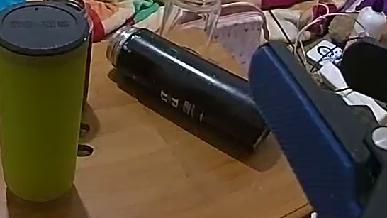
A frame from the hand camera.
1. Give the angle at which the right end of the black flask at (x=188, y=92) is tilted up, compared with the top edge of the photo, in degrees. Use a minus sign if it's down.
-33
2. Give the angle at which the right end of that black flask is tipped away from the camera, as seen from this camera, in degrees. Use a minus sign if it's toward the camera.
-18
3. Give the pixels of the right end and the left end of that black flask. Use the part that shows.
(x=265, y=141) and (x=111, y=40)
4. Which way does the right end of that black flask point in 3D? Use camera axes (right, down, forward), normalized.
[0.79, 0.55, -0.26]
